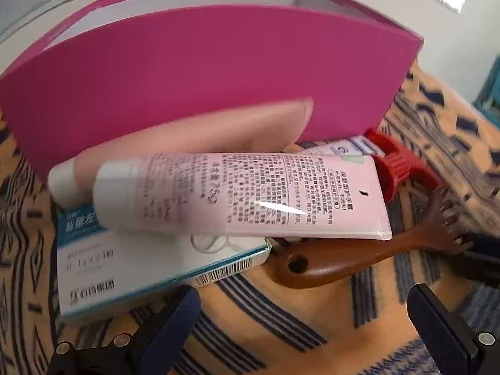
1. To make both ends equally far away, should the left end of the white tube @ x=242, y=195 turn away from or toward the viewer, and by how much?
turn it away from the viewer by 8 degrees
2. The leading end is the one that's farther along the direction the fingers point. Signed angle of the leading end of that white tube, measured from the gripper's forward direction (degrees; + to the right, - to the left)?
72
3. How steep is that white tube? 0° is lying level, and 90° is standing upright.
5 degrees
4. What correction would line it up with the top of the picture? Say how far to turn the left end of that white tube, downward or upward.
turn it down by 1 degree
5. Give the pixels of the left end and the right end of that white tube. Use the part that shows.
x=93, y=195 and x=393, y=199
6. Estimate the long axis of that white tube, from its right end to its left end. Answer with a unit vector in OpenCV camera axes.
[-0.99, -0.03, -0.12]
